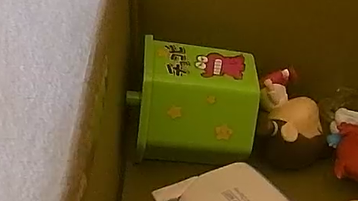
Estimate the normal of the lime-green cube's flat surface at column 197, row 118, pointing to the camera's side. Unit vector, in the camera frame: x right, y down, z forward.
x=0.11, y=0.29, z=-0.95
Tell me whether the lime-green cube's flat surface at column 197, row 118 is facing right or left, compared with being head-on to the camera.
Right
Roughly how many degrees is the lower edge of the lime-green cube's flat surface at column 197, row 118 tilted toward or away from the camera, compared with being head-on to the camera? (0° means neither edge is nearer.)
19 degrees away from the camera
